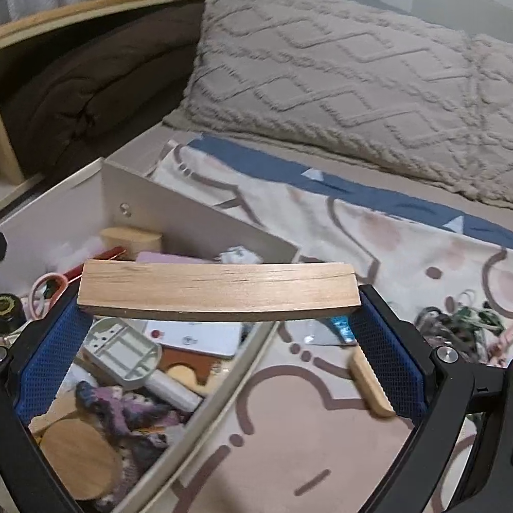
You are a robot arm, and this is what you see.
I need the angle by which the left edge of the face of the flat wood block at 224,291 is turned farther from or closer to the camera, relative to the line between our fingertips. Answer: 1 degree closer to the camera.
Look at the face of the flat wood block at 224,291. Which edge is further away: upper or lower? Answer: The upper edge.
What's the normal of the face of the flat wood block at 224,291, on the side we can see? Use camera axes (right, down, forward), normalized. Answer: x=0.12, y=-0.46, z=-0.88
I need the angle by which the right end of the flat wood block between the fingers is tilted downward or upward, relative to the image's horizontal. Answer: 1 degree downward.
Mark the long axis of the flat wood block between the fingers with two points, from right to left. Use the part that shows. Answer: 360,289 and 78,285
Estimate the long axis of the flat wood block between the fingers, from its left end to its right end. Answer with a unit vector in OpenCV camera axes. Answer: x=0.99, y=0.01, z=0.13
